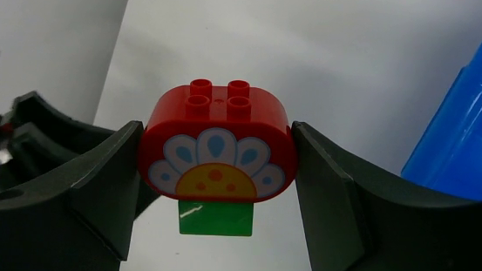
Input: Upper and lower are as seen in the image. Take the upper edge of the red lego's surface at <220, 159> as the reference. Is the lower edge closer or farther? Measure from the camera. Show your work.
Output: Normal (right, down, forward): [0.00, 0.51, -0.86]
Result: Farther.
